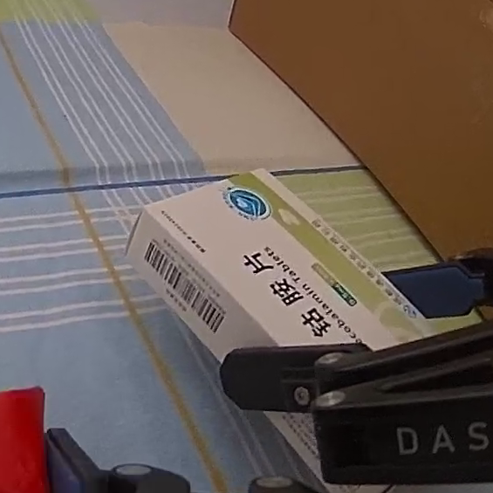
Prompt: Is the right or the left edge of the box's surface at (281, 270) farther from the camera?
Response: right

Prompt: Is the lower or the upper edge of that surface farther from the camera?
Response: upper

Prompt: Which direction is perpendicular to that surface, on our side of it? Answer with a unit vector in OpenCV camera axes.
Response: x=0.37, y=-0.72, z=-0.59

